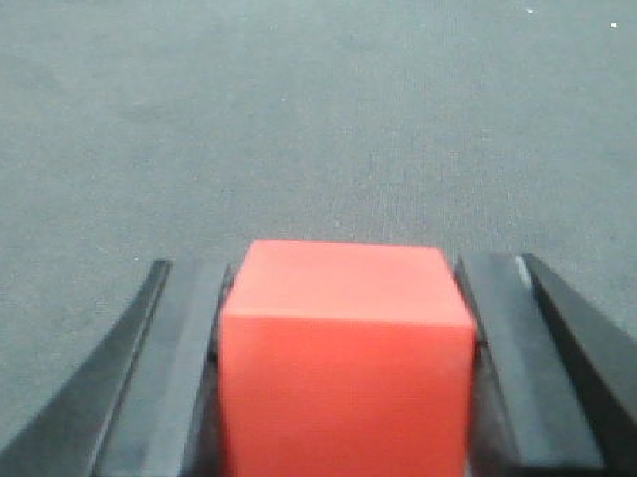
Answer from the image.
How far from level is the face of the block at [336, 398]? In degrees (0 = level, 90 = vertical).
70 deg.
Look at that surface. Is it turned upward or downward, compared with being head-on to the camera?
Down.
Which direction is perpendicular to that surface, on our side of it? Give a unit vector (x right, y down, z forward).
[-0.04, 0.37, -0.93]
